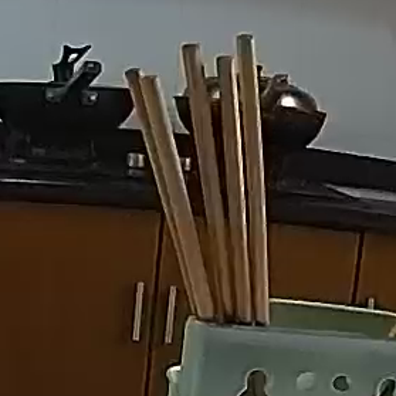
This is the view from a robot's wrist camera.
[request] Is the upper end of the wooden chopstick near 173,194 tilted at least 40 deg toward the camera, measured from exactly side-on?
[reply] No
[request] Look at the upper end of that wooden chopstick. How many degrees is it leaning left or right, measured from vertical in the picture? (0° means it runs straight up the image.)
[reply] Left by 15 deg
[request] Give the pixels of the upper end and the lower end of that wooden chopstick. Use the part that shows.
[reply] 138,68 and 206,321
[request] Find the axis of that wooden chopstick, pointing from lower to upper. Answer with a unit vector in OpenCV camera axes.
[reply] (-0.22, -0.90, -0.38)
